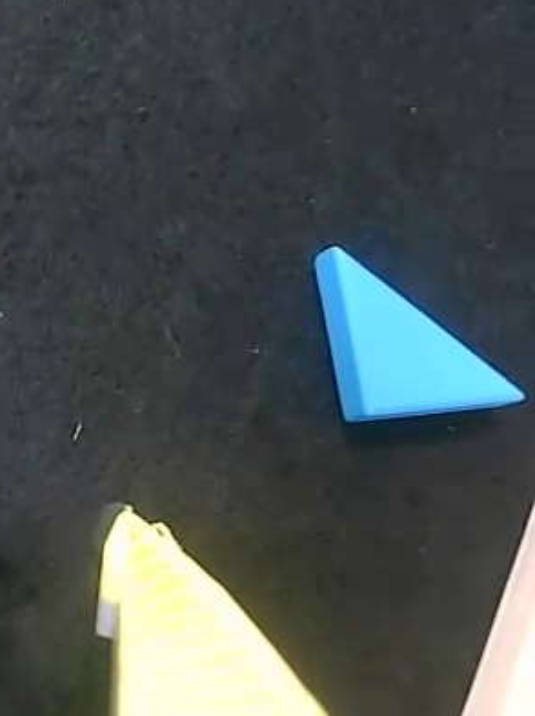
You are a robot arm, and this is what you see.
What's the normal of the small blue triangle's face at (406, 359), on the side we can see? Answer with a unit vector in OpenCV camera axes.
[0.42, -0.19, -0.89]

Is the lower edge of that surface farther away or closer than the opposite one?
closer

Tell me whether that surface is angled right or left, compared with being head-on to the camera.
right

